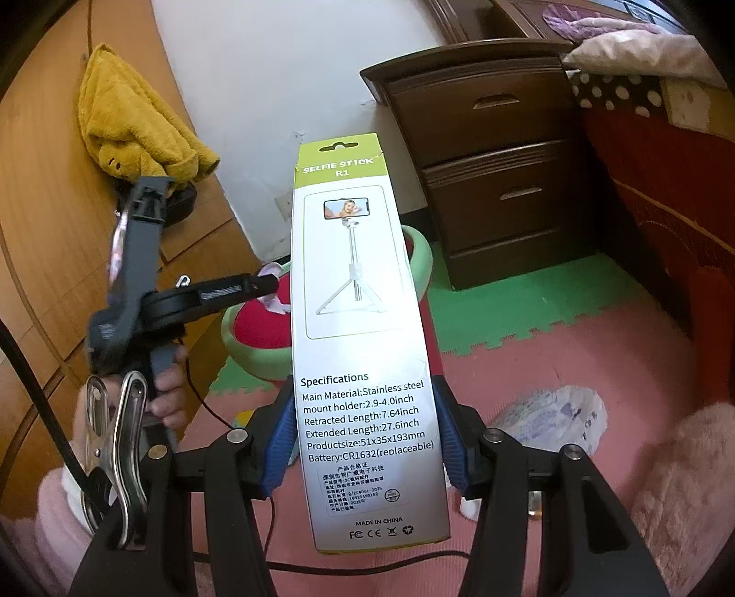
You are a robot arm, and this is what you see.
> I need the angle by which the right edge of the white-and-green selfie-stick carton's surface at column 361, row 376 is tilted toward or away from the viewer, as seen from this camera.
3° toward the viewer
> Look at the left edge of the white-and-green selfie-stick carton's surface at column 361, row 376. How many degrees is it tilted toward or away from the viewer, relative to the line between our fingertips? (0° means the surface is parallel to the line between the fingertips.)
1° away from the viewer
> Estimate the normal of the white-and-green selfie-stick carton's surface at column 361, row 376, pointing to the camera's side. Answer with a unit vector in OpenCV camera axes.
[-0.02, -0.37, -0.93]
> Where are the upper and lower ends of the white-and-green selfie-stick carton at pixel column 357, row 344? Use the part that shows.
column 341, row 135 and column 378, row 550
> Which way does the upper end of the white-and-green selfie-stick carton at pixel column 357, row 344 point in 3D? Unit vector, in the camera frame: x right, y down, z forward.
[-0.10, -0.92, 0.37]
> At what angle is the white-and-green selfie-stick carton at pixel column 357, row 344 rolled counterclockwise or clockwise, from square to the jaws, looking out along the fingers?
7° counterclockwise
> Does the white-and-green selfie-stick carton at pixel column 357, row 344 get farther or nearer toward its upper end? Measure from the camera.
farther
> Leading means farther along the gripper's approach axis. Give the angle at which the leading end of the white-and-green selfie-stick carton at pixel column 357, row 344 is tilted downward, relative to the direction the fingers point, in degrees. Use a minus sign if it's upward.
-55
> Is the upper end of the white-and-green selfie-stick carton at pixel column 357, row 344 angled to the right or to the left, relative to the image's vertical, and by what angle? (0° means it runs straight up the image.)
5° to the left
